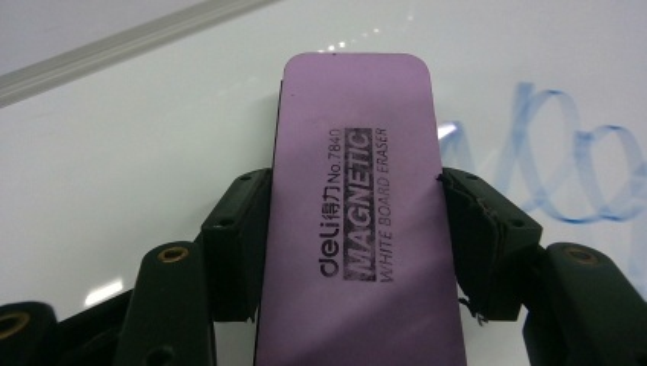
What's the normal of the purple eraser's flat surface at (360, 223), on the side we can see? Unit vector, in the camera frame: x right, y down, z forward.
[-0.02, -0.36, -0.93]
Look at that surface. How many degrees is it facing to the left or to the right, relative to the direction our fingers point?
1 degree left
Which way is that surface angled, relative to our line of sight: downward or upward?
up
